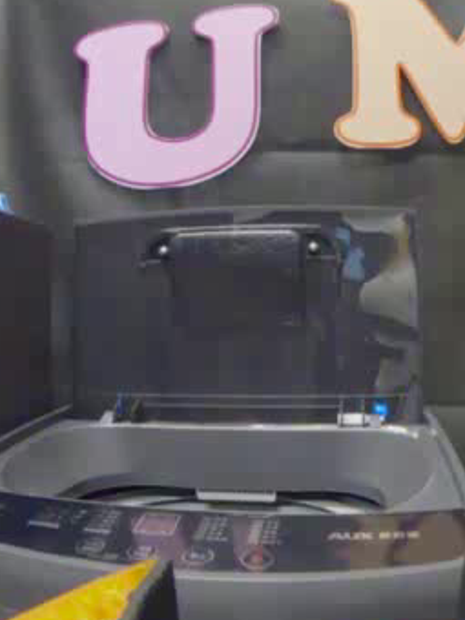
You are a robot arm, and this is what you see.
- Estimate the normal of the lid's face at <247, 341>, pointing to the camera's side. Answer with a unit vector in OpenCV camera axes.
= (-0.20, -0.02, -0.98)
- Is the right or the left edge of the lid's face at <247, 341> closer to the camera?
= Right
